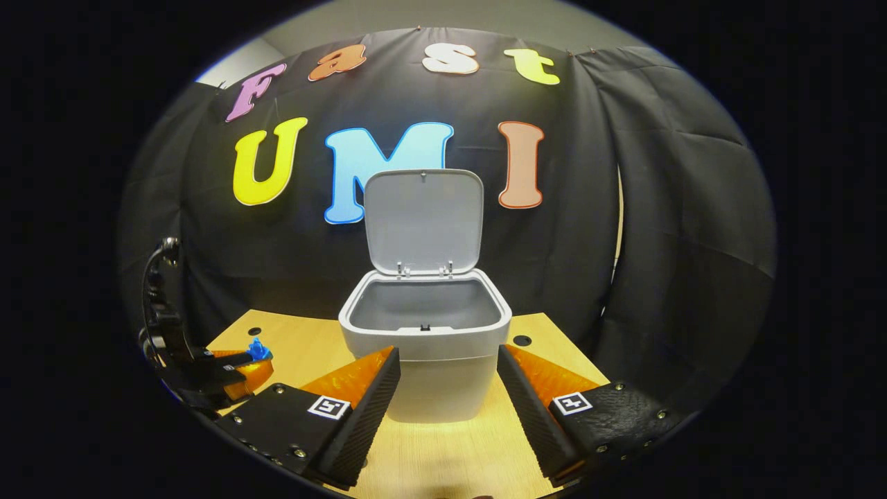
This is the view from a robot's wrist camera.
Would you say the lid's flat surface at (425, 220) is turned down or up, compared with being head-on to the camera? Down
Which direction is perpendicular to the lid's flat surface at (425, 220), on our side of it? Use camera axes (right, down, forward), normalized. x=0.06, y=0.37, z=-0.93
